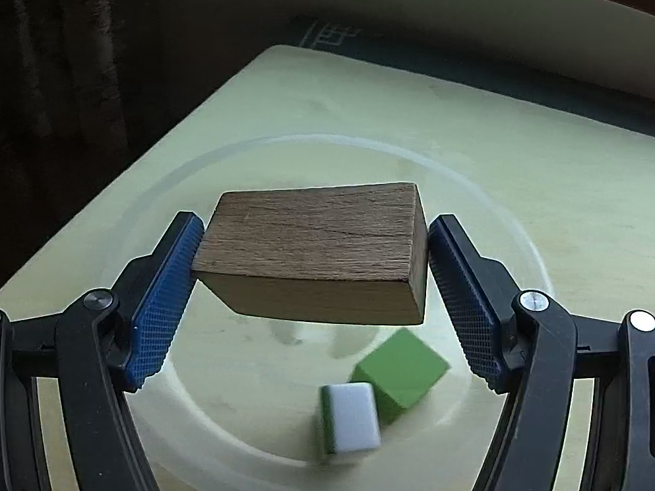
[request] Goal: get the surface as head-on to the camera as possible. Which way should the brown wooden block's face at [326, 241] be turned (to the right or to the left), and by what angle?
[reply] Turn it right by 15 deg
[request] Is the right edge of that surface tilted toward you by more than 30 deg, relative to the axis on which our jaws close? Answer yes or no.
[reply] No
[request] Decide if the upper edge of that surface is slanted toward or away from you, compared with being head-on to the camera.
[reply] Away
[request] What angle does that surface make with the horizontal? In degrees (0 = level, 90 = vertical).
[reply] 17 deg
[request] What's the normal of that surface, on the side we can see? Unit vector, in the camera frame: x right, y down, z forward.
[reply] (-0.21, -0.57, -0.80)
